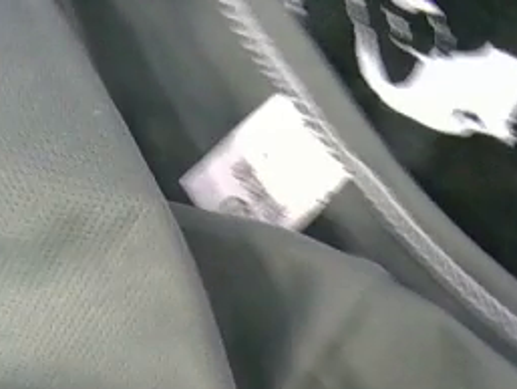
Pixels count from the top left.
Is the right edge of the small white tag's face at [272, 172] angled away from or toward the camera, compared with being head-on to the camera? toward
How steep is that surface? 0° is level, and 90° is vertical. 5°
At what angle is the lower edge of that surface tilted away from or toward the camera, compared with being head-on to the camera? 1° toward
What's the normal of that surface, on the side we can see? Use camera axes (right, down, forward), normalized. (-0.33, 0.01, -0.95)
